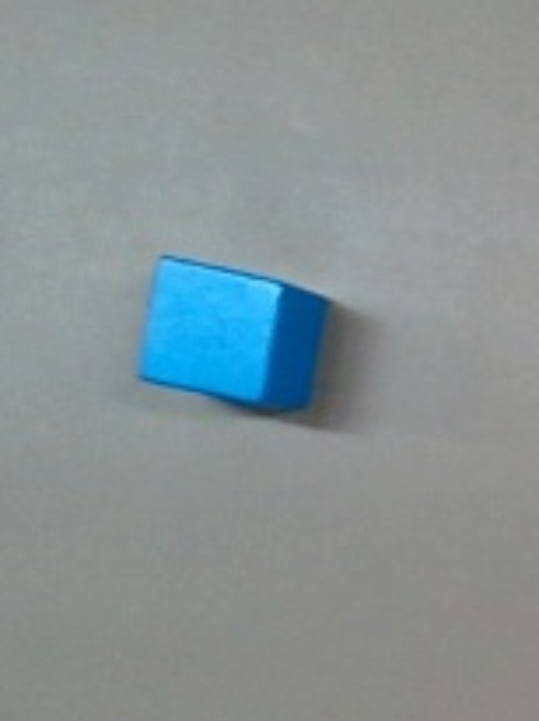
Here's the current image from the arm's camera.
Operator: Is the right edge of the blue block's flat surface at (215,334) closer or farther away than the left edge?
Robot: Closer.
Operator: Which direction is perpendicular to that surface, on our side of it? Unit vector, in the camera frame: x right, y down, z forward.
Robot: x=-0.34, y=-0.06, z=-0.94
